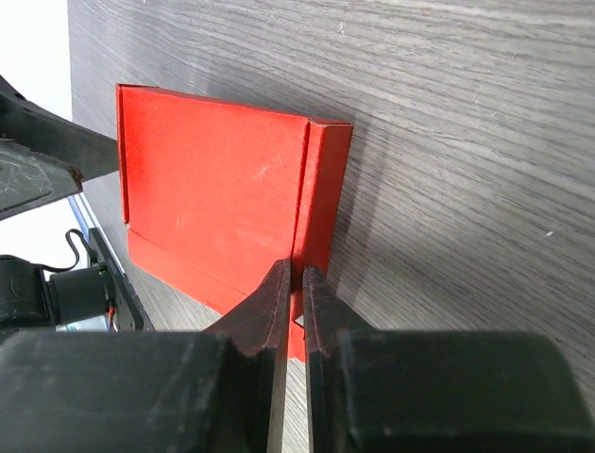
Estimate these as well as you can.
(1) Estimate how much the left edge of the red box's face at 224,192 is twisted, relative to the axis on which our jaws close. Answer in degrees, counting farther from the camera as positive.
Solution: 36
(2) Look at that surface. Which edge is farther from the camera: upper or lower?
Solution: The lower edge.
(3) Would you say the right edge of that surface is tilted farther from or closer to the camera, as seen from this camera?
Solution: Closer to the camera.
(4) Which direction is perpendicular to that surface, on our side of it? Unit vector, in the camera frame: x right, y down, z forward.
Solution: [-0.60, 0.23, -0.77]
